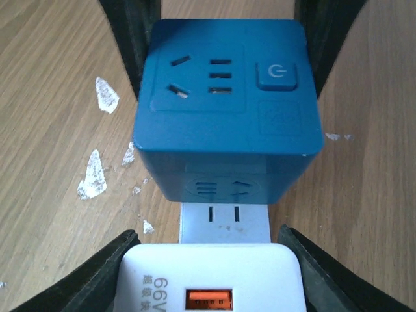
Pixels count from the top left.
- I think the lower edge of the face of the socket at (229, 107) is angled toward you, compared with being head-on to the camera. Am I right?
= Yes
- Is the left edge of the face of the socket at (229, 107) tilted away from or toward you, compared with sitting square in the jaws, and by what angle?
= 1° away from me
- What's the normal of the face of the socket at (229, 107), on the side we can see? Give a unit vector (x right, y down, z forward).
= [-0.03, -0.41, -0.91]
